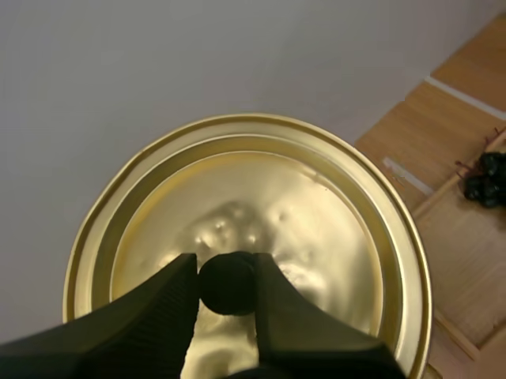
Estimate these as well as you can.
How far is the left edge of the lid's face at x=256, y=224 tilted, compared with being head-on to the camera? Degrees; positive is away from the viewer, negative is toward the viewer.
7
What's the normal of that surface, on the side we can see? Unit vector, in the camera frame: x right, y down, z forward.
[-0.13, -0.17, -0.98]
